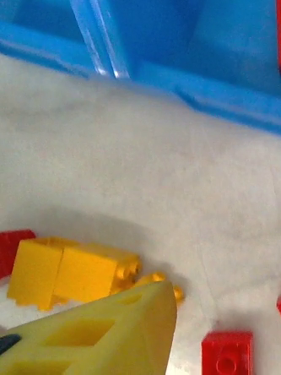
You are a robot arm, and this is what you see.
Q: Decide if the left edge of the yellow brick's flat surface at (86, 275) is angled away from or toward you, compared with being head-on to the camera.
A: Away.
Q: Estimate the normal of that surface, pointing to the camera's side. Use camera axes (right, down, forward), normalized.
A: [-0.43, -0.07, -0.90]
